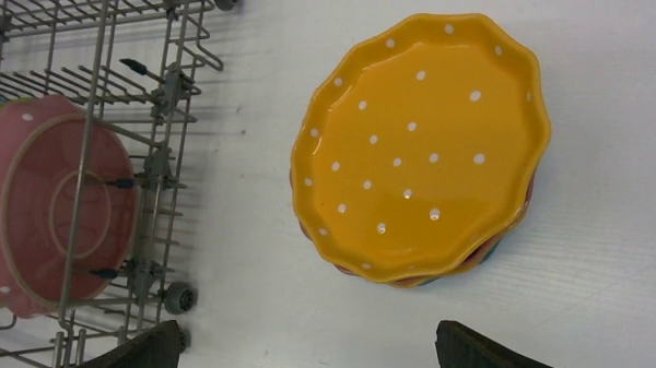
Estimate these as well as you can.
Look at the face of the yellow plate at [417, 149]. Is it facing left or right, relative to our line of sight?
left

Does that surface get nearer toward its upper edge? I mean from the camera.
no

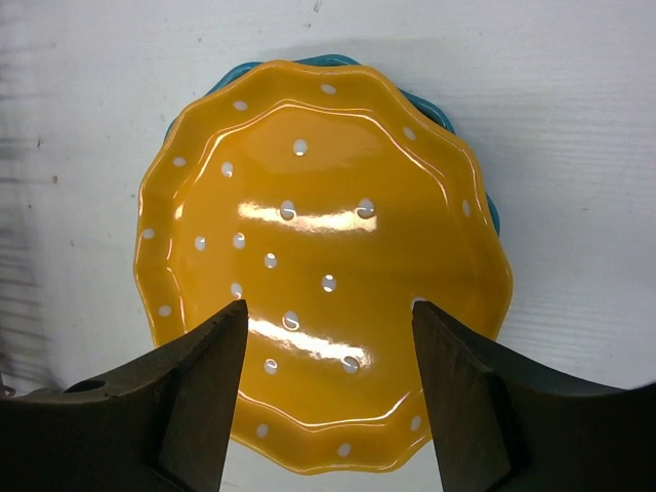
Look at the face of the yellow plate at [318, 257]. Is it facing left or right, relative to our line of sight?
left

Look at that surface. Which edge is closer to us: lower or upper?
the upper edge

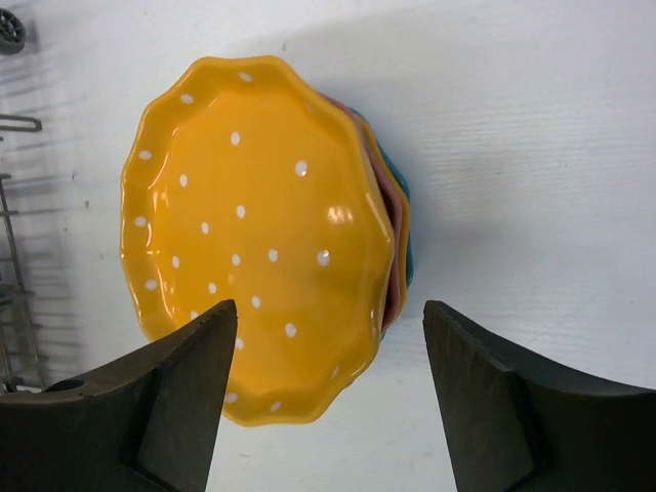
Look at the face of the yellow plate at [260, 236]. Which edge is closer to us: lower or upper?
the upper edge

